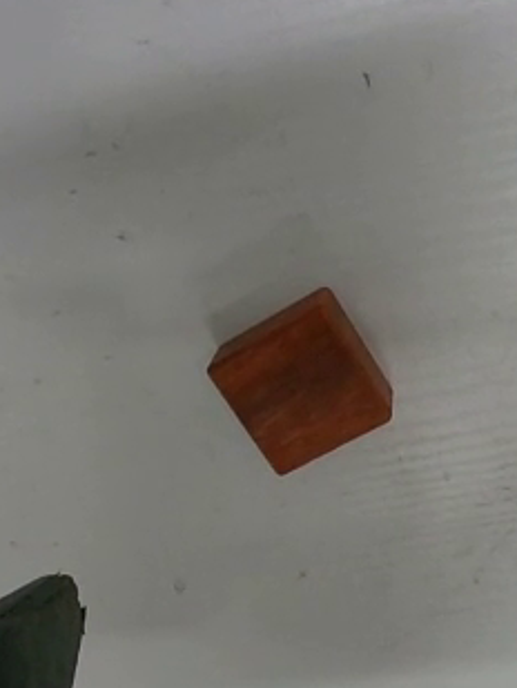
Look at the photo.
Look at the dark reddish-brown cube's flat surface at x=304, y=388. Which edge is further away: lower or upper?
lower
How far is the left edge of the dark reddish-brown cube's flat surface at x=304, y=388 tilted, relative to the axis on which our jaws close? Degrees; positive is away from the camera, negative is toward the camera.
2
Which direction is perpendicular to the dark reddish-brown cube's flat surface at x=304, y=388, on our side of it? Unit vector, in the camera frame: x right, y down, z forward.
x=-0.12, y=0.29, z=-0.95
